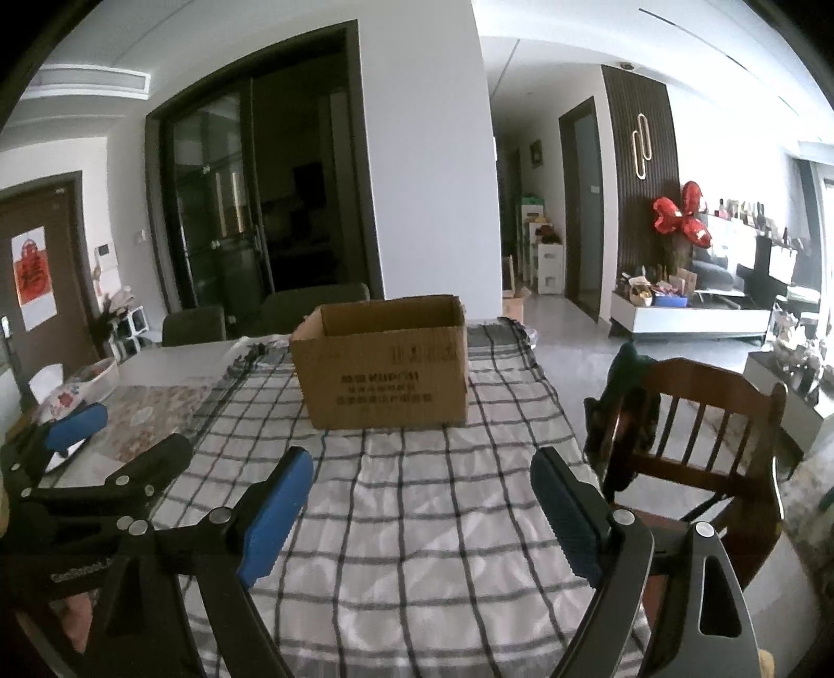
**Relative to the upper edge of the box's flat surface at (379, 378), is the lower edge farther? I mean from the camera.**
yes

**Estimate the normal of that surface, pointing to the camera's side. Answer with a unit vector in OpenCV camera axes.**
[-0.05, 0.41, -0.91]

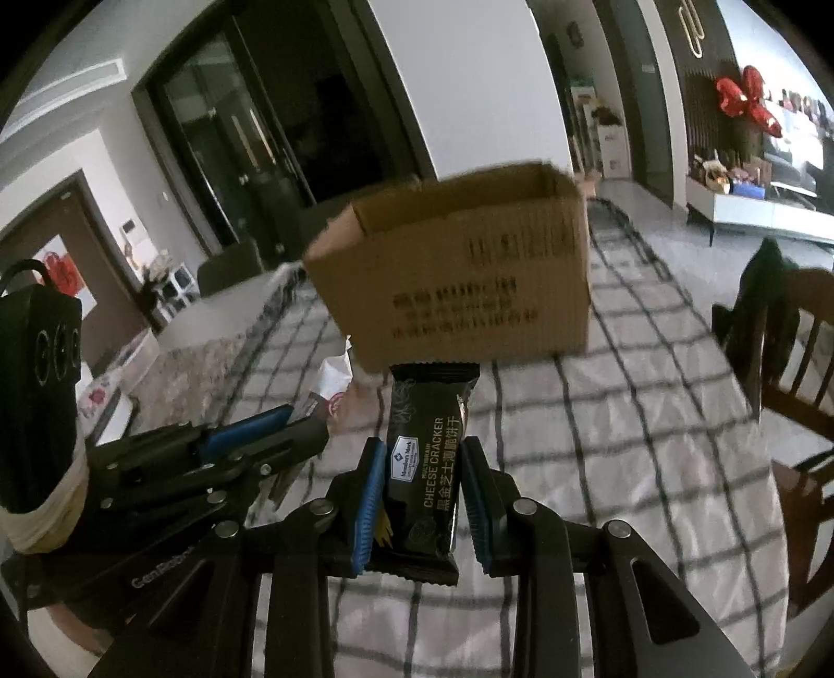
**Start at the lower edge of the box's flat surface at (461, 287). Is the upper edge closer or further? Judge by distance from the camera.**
closer

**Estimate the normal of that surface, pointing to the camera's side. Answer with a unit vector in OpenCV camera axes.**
[-0.16, 0.68, -0.71]

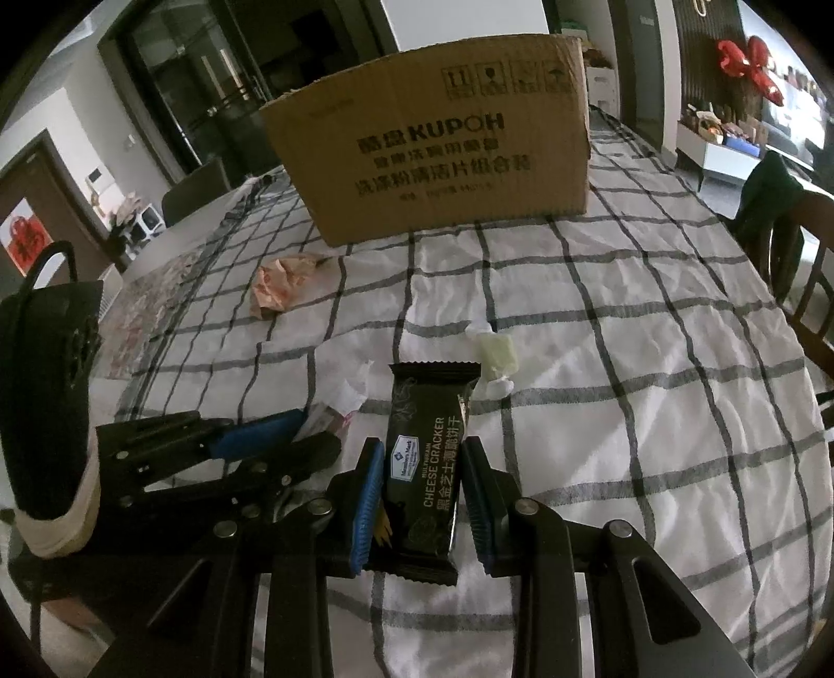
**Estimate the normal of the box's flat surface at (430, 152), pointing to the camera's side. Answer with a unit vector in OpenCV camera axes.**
[-0.11, 0.82, -0.57]

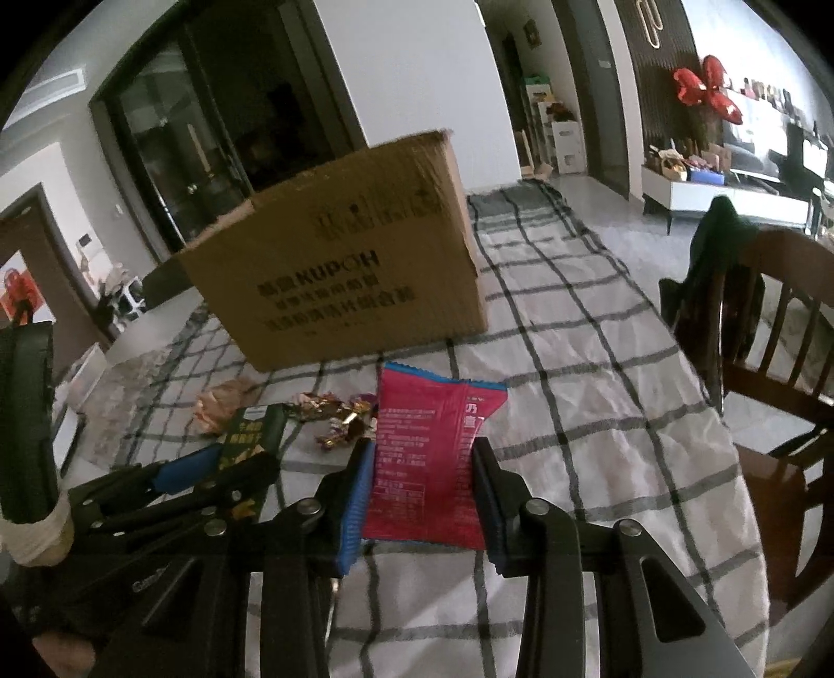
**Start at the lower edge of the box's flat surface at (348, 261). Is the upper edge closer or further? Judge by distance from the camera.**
closer

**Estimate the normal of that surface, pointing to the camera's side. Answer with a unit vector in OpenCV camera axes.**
[-0.05, 0.68, -0.74]

